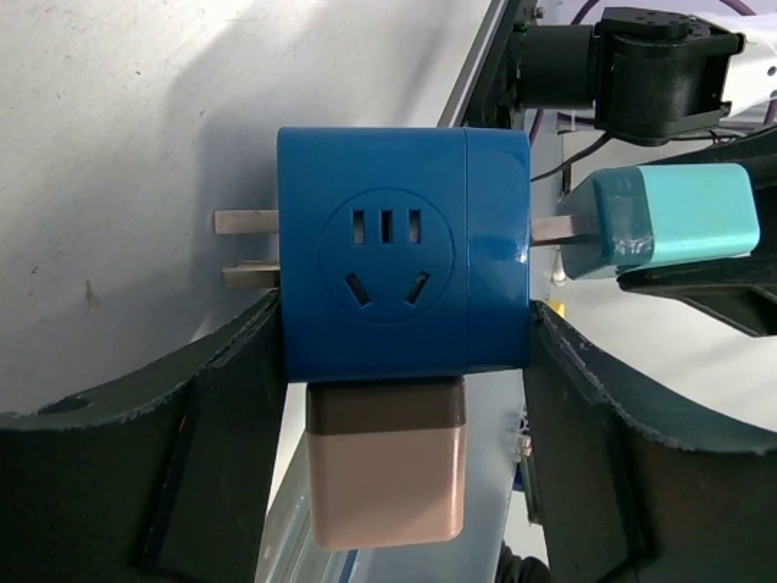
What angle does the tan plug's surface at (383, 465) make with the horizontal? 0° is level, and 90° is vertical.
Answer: 64°.
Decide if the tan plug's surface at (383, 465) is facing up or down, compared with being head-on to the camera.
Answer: Down.
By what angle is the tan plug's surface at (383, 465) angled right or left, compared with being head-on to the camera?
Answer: 3° right.
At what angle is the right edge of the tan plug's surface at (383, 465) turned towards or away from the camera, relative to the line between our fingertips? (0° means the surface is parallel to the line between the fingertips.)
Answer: 8° away from the camera.
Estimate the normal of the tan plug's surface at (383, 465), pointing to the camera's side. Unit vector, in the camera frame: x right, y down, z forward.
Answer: (0.05, 0.17, -0.99)
